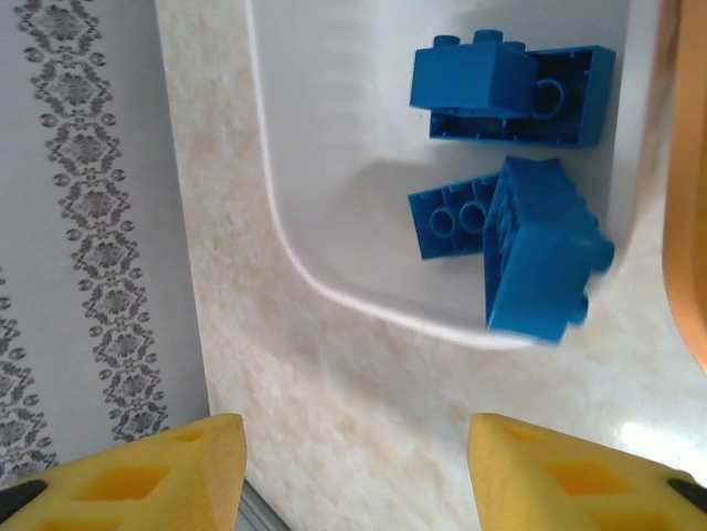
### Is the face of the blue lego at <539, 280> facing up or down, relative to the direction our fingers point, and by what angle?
Down by 3°.

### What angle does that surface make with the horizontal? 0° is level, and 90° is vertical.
39°.

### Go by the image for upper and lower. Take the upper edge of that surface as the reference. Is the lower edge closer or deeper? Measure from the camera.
Deeper.

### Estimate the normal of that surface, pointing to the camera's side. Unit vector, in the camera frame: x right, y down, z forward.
[-0.14, 0.46, -0.88]

